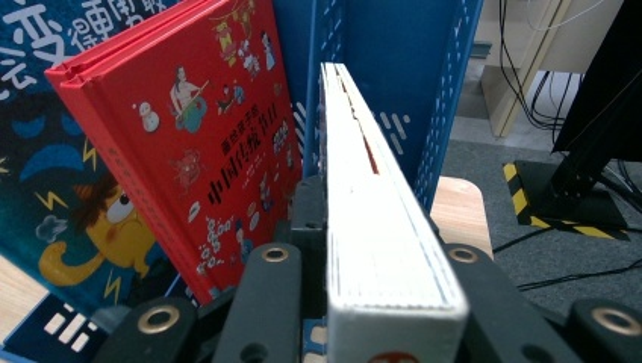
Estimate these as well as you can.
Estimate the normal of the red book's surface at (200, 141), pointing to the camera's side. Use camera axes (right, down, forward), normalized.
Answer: x=0.96, y=0.10, z=-0.27
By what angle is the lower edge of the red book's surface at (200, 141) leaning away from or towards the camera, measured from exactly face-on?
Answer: 5° away
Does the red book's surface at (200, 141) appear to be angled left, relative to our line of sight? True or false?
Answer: False
